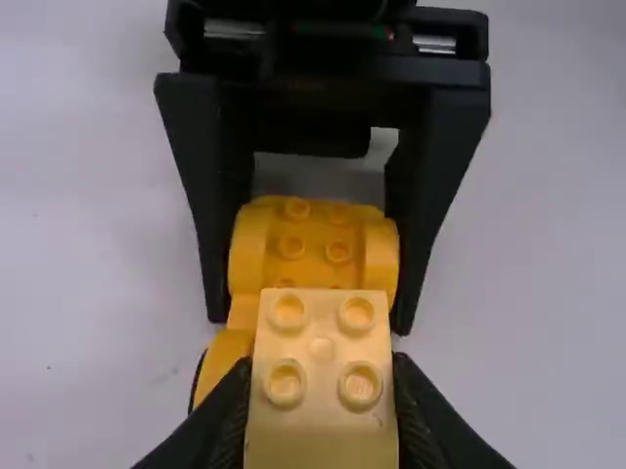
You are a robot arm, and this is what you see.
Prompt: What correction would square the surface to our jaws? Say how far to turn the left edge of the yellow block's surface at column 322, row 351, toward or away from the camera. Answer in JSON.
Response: {"turn": "none", "degrees": 0}

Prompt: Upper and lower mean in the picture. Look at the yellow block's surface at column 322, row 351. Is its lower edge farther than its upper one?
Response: no

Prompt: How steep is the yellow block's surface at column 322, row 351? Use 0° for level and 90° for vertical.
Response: 6°

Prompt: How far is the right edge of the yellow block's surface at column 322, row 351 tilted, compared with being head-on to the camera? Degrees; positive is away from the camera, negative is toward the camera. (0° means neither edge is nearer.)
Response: 0

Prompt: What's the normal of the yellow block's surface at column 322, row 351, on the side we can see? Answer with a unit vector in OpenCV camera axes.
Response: (-0.02, -0.52, -0.85)

